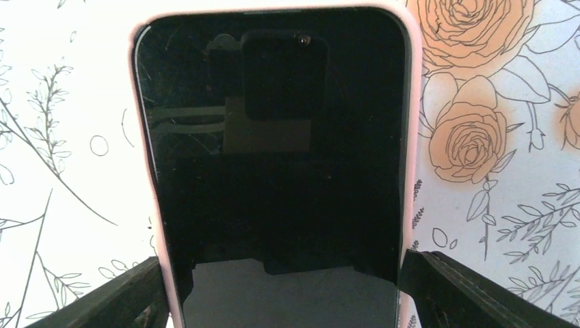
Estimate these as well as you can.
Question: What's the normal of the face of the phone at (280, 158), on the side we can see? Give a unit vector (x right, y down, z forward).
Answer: x=0.05, y=0.25, z=-0.97

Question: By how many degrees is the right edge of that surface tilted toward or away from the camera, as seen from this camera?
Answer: 1 degree away

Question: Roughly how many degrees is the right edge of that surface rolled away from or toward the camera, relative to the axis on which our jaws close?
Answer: 5 degrees away

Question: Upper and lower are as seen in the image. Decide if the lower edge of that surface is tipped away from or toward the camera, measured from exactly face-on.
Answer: away

